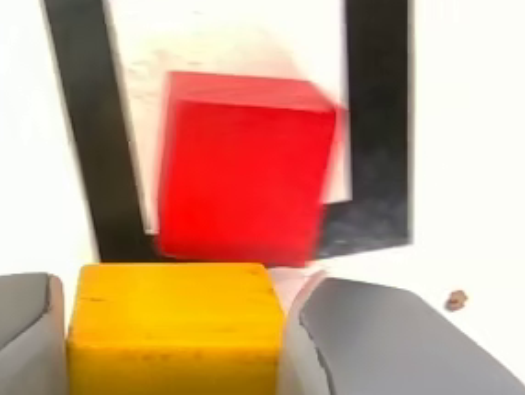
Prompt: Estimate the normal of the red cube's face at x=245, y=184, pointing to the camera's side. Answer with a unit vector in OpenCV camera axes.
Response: [0.14, 0.30, -0.94]

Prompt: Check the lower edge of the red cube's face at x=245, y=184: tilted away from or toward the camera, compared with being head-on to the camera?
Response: Away from the camera.

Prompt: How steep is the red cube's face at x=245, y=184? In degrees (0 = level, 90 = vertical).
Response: 1 deg.

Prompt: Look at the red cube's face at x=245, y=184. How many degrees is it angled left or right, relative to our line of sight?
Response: 7 deg right.

